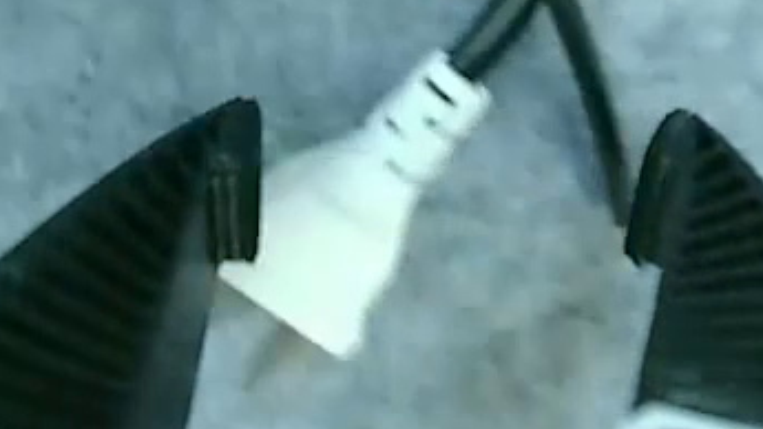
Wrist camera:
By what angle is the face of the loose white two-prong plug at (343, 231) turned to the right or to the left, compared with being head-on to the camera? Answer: 5° right.
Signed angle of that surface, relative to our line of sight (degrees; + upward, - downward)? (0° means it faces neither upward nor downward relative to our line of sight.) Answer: -26
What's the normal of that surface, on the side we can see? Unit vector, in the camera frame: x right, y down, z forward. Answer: x=0.11, y=0.42, z=-0.90
